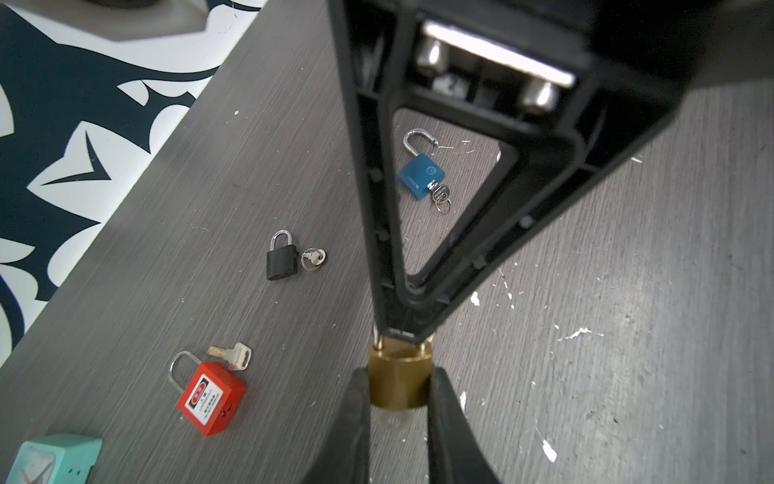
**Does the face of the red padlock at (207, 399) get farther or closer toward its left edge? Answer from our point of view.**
farther

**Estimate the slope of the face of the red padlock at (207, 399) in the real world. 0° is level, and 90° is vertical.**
1 degree

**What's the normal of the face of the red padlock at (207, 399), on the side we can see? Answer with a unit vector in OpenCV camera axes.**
x=-0.26, y=-0.35, z=-0.90

